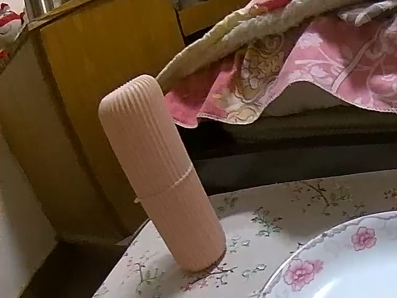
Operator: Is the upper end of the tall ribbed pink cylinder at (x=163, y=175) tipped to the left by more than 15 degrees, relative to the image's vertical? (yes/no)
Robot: yes
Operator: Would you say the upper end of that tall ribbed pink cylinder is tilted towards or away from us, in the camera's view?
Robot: towards
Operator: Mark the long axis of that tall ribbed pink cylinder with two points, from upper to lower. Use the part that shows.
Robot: (x=123, y=84) and (x=212, y=264)
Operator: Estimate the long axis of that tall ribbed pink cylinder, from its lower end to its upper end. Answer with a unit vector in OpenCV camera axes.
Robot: (-0.41, -0.86, -0.31)
